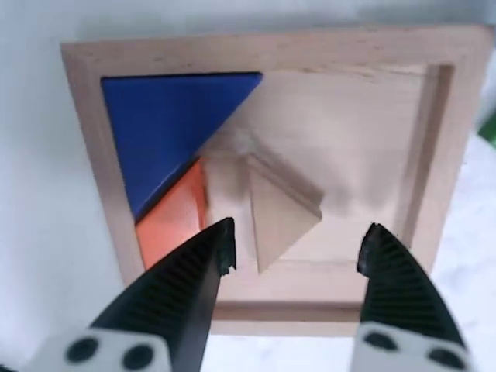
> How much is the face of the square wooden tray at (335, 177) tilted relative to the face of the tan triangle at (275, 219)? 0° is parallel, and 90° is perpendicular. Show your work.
Normal (right, down, forward): (-0.04, 0.47, -0.88)
Other normal: (-0.01, 0.42, -0.91)
Result: 4 degrees
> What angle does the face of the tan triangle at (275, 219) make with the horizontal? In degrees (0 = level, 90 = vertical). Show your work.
Normal (right, down, forward): (-0.01, 0.42, -0.91)
Up: (-0.05, 0.46, -0.88)
Result: 3 degrees
